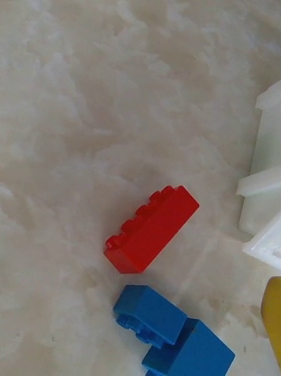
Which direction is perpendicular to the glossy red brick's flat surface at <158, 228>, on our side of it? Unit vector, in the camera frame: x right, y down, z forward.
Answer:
[0.41, -0.26, -0.88]
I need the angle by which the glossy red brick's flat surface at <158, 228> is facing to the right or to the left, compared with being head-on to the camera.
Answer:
27° to the right
